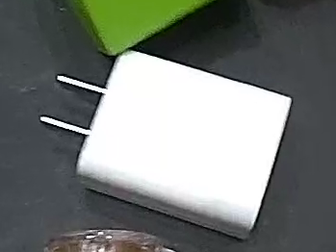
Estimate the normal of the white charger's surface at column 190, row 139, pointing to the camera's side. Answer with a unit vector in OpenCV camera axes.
(-0.04, -0.33, -0.94)
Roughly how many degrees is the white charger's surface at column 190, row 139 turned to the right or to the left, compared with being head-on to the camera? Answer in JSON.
{"direction": "left", "degrees": 1}
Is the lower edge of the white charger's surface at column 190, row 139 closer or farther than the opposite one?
closer
